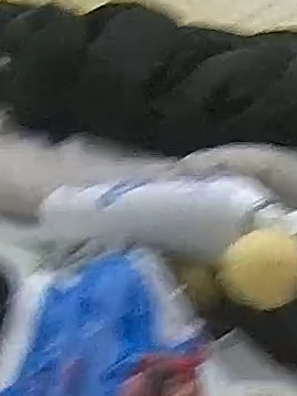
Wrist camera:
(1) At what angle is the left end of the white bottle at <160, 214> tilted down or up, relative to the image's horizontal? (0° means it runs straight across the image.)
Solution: Down by 1 deg.
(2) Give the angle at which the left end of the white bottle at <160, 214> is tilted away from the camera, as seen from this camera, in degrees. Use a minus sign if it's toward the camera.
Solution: 45
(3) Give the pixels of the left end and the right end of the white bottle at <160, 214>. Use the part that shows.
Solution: <39, 219> and <281, 215>
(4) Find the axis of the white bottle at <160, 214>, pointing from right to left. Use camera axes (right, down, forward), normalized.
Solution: x=-0.71, y=0.03, z=0.70
